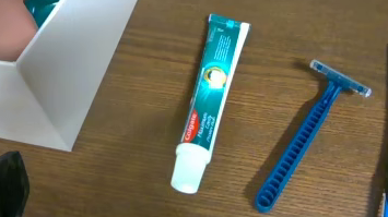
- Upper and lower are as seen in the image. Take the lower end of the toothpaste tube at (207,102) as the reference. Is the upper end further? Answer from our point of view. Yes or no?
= Yes.
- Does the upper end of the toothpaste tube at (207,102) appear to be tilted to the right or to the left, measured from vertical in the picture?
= To the right.
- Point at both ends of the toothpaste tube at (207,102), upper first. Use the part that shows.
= (230,18) and (183,192)
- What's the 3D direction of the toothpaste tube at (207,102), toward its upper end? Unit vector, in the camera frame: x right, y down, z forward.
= [0.24, -0.81, 0.53]
